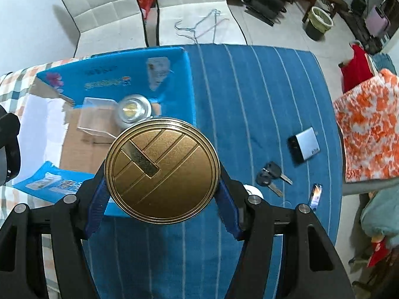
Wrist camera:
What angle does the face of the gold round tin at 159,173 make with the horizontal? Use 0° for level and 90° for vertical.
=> 16 degrees
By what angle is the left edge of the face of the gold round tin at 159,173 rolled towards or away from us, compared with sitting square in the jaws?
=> 2 degrees away from us
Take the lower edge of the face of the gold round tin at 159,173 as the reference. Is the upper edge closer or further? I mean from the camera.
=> closer
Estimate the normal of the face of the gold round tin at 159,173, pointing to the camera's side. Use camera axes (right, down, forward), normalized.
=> [0.19, 0.09, -0.98]
